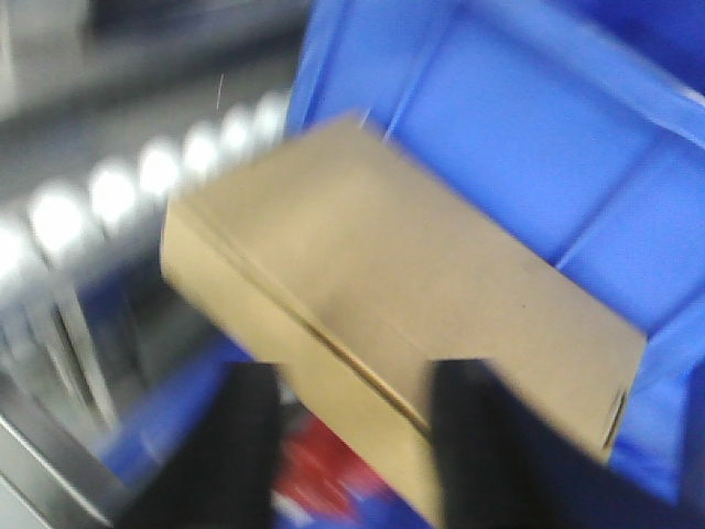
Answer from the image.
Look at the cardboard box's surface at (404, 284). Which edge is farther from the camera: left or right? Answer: right
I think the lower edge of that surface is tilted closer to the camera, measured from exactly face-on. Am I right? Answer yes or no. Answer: yes
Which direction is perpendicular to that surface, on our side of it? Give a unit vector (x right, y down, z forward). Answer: x=0.31, y=-0.61, z=-0.73
